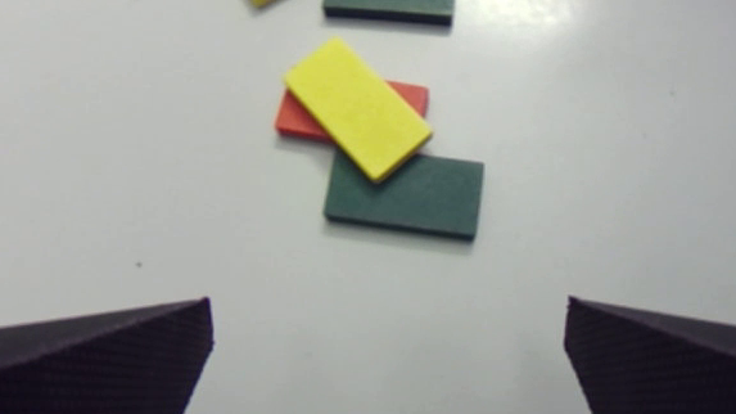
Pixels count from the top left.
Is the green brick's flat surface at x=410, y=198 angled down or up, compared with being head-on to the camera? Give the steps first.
Normal (right, down, forward): (-0.08, -0.25, -0.97)
Result: Up
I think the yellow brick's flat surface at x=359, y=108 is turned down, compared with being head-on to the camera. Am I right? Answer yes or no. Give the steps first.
Normal (right, down, forward): (-0.07, -0.26, -0.96)
Result: No
